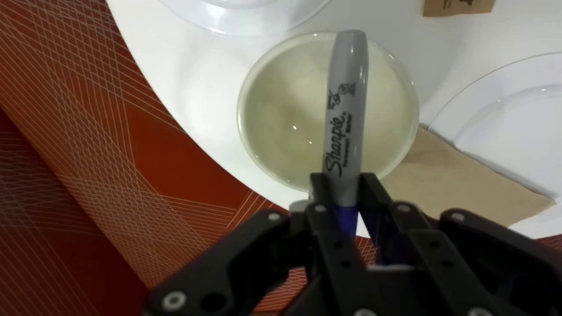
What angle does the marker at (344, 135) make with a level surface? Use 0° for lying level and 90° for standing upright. 24°
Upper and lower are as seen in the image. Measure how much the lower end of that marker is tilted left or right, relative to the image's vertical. 2° left
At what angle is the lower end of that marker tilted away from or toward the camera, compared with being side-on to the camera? 6° away from the camera
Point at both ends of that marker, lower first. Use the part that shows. (341, 235) and (347, 30)
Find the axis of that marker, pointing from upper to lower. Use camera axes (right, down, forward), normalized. [0.00, 0.99, 0.16]
